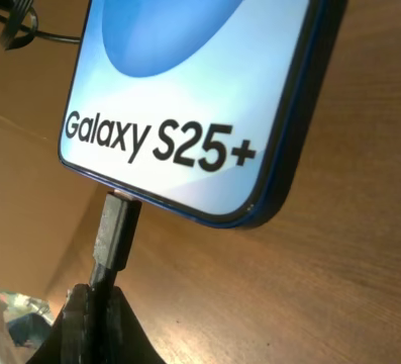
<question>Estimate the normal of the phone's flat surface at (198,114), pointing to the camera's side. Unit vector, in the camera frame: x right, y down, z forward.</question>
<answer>(-0.56, -0.13, -0.82)</answer>
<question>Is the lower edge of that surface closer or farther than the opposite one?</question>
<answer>Closer</answer>
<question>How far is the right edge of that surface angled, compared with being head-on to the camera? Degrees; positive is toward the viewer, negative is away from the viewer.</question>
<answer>36</answer>
